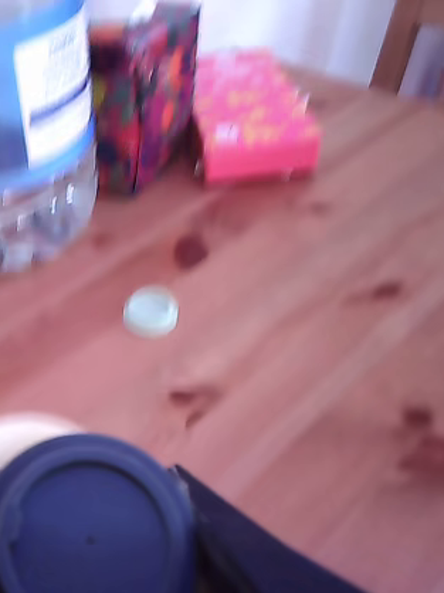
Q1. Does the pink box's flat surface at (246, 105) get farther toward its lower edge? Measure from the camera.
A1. no

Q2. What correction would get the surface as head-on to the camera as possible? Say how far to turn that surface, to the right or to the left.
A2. turn it 7 degrees to the left

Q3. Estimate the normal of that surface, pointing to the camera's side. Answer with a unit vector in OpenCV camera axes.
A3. x=0.06, y=-0.74, z=-0.67

